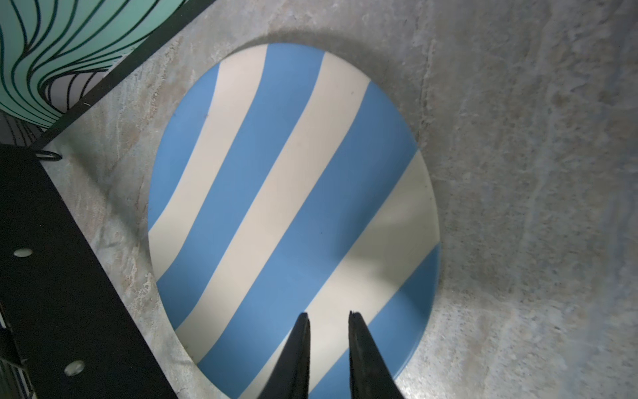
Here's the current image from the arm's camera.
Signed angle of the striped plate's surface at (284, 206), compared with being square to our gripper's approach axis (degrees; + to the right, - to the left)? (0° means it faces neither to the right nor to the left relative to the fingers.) -25
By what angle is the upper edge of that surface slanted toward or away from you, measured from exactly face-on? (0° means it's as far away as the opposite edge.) toward by 6°
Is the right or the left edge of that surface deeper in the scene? left
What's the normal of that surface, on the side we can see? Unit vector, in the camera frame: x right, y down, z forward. [-0.41, 0.05, -0.91]
